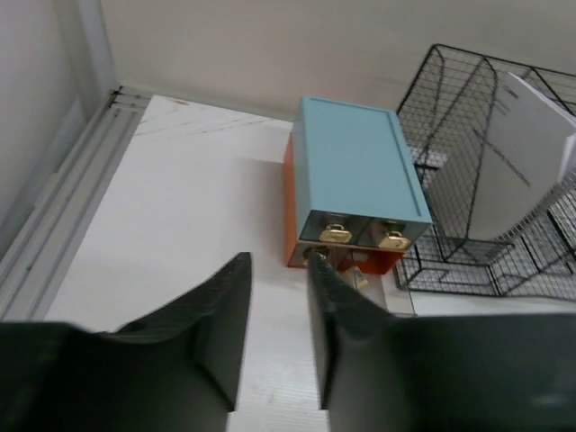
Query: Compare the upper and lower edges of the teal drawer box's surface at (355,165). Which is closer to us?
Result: The lower edge.
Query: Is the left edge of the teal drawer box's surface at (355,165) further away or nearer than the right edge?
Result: Nearer.
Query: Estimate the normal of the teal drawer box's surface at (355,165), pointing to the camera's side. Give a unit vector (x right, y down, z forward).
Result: (0.21, -0.59, -0.78)
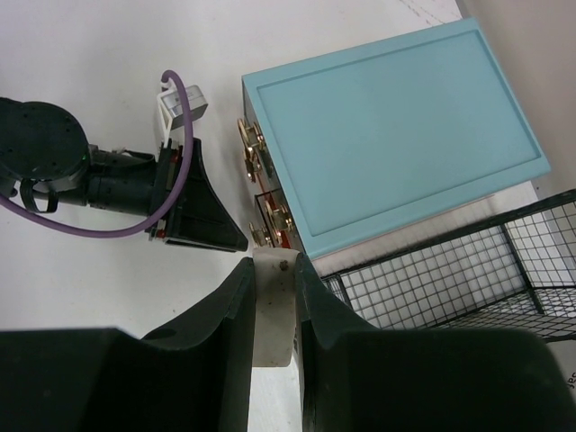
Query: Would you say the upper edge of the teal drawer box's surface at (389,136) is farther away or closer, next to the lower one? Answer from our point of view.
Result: Farther away.
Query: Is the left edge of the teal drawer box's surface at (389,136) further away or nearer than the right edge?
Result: Nearer.
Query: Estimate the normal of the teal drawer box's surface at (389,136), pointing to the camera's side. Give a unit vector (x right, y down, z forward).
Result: (0.08, -0.21, -0.97)
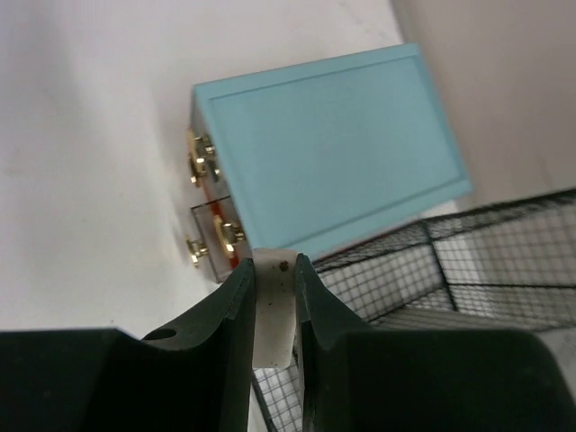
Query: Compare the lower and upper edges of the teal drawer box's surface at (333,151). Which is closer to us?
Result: The lower edge.
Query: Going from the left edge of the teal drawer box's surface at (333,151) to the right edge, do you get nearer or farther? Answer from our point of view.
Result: Farther.
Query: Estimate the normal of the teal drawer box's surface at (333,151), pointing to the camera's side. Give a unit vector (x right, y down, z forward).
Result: (0.28, -0.15, -0.95)
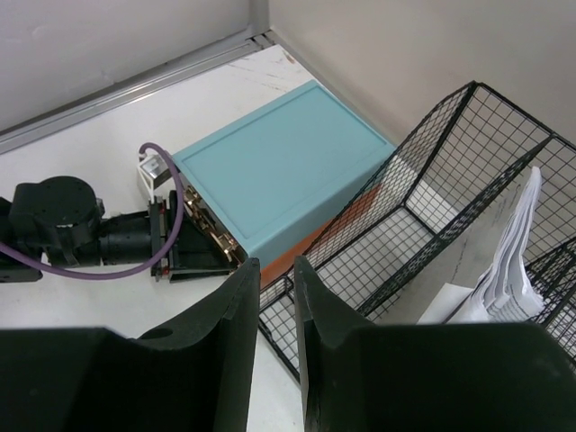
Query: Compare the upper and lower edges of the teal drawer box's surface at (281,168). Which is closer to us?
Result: The lower edge.
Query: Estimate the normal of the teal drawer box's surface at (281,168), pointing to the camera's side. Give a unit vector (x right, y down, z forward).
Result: (0.03, -0.50, -0.87)
